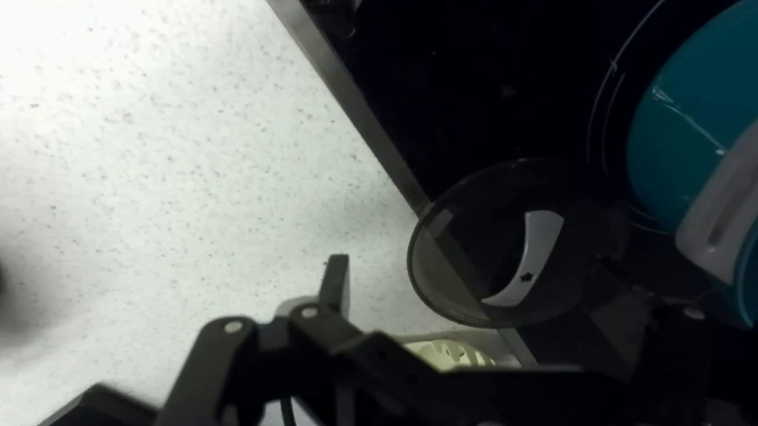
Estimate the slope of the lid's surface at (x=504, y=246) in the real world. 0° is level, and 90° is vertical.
2°
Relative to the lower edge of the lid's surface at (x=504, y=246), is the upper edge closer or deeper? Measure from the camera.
Closer
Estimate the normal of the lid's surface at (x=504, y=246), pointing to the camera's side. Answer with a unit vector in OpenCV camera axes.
[0.00, 0.60, -0.80]
